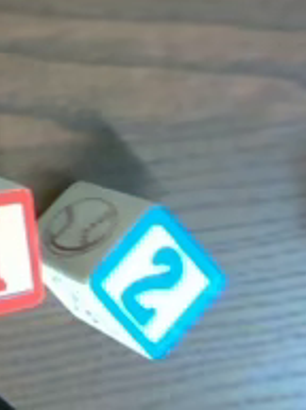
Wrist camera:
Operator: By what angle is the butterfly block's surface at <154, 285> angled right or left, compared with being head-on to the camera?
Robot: right by 42 degrees
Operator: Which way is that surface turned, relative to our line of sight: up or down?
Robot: down
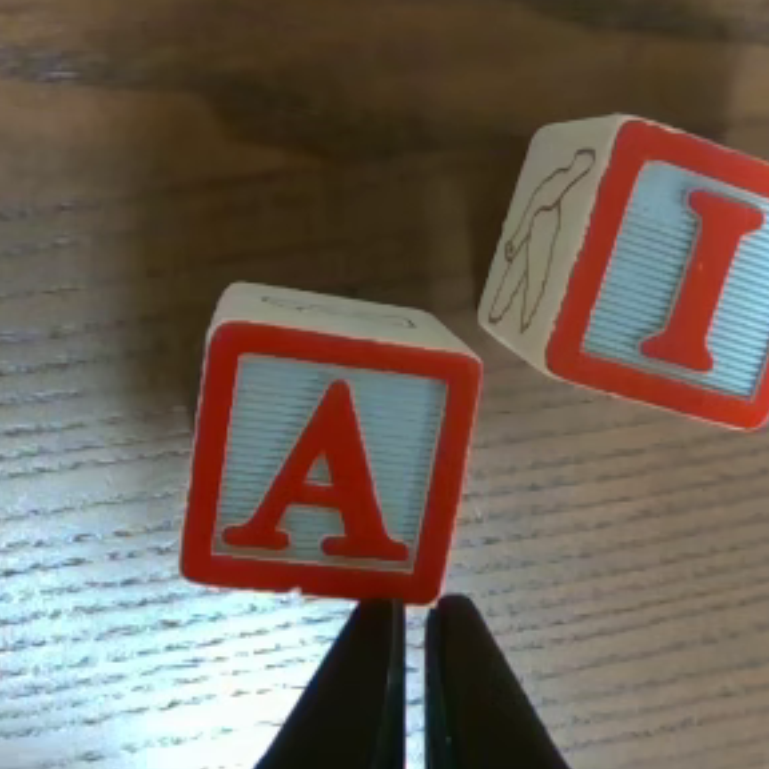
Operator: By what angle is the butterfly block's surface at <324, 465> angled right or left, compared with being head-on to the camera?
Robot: right by 3 degrees
